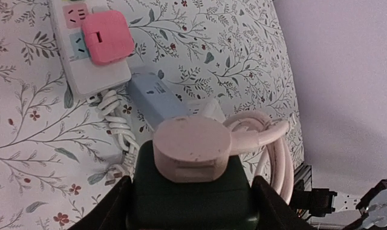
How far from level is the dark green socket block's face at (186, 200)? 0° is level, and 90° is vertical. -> 51°
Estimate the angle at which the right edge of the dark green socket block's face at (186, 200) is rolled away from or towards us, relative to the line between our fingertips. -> Away by 2°
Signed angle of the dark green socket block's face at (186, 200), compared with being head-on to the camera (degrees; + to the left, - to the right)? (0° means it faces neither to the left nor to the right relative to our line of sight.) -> -1
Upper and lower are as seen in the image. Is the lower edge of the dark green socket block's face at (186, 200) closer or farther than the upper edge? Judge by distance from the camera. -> Closer
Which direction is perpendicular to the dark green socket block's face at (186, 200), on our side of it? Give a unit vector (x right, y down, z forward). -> x=0.05, y=-0.71, z=-0.70
